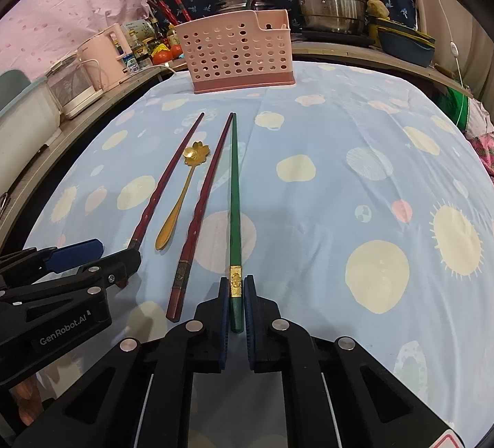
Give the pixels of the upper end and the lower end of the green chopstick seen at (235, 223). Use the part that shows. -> (234, 113) and (236, 333)
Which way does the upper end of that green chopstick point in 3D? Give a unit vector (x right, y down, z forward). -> x=-0.04, y=-0.81, z=0.59
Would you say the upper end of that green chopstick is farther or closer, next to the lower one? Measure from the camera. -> Farther
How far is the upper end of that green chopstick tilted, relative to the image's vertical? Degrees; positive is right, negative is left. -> 0
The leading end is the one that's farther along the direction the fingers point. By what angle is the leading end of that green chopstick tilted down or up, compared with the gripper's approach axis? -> 41° up
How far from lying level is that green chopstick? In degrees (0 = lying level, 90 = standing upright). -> 1°
